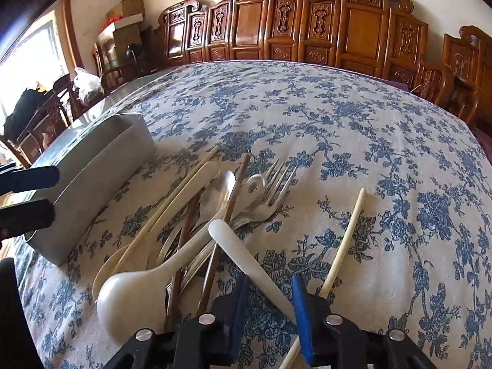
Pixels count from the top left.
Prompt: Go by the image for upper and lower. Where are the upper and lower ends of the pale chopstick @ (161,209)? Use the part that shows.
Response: (218,146) and (113,277)

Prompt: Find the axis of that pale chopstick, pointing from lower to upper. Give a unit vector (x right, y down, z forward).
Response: [0.36, -0.59, 0.73]

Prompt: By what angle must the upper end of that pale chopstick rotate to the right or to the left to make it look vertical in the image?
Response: turn it 39 deg left

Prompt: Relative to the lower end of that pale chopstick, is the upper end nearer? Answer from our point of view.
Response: no

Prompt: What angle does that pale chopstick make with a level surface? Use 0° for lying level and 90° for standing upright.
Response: 8 deg

